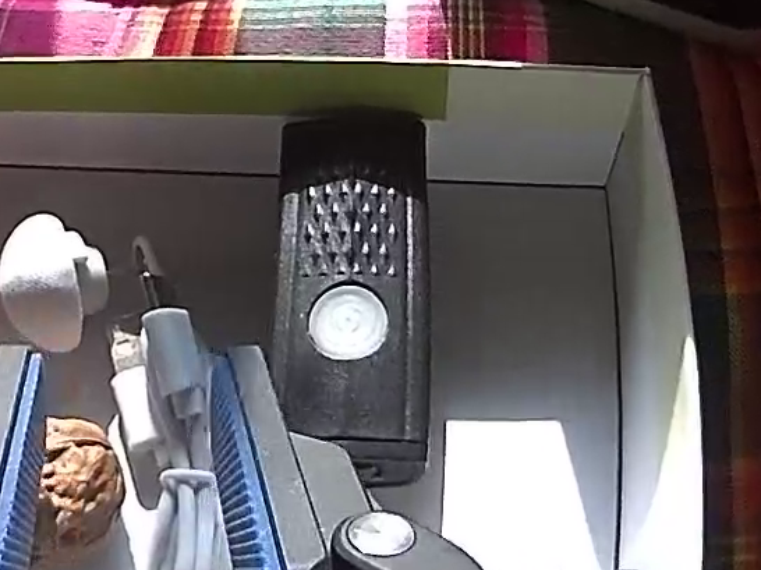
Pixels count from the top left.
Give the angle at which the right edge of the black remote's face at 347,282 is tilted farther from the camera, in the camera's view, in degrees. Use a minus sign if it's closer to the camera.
-3
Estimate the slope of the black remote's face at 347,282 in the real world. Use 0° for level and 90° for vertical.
2 degrees
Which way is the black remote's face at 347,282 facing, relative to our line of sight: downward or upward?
upward
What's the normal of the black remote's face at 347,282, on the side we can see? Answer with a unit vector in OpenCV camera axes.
[-0.01, -0.45, -0.89]
